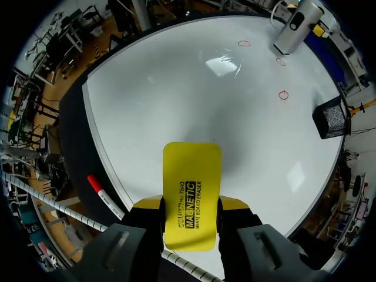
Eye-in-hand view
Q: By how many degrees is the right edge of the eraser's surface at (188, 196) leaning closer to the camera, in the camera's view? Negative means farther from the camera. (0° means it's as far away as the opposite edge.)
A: 2
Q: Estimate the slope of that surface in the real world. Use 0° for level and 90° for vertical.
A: 1 deg
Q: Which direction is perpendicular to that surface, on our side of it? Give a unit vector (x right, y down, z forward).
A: x=-0.04, y=-0.15, z=-0.99
